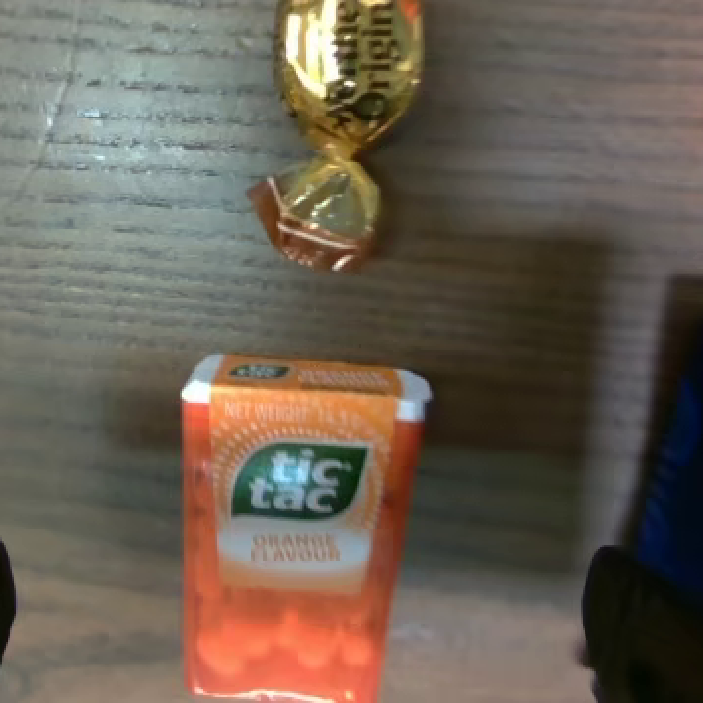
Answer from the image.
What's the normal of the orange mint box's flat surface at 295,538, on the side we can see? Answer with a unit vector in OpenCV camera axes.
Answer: x=0.06, y=0.31, z=-0.95
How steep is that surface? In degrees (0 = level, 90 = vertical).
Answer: 0°.
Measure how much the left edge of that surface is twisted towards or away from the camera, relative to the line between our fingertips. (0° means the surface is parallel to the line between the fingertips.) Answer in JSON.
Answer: {"direction": "towards", "degrees": 1}
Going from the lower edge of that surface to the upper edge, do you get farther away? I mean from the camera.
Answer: No.
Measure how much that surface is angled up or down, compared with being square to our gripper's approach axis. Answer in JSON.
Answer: {"direction": "up", "degrees": 9}
